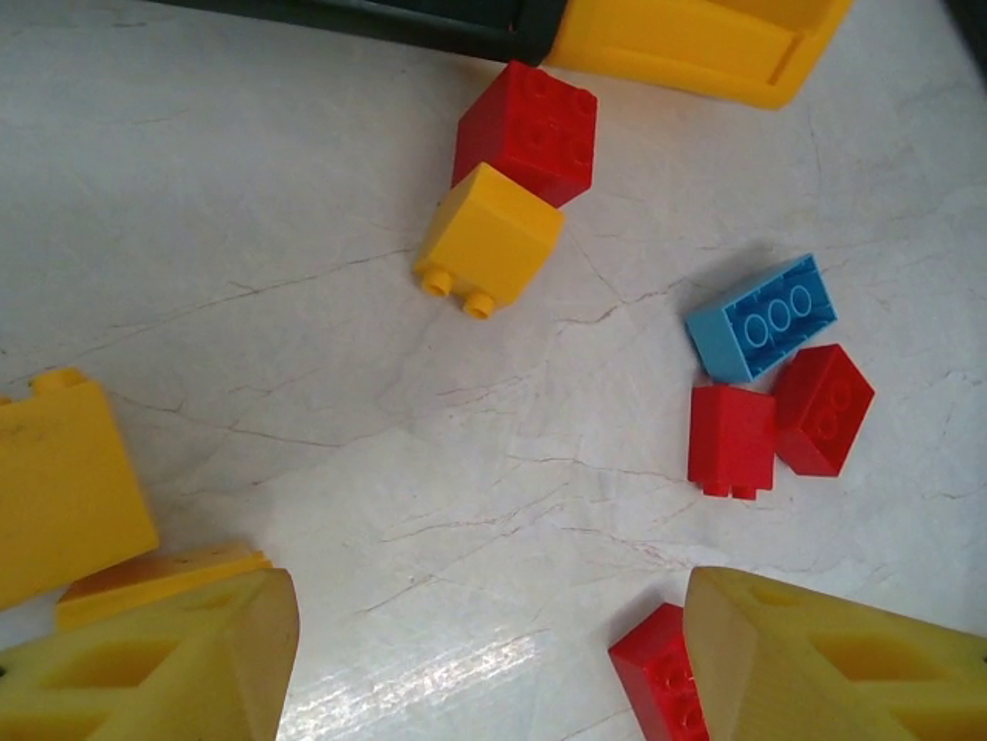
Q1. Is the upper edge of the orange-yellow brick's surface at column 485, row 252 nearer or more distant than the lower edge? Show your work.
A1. Normal (right, down, forward): x=0.09, y=0.56, z=-0.82
Result: nearer

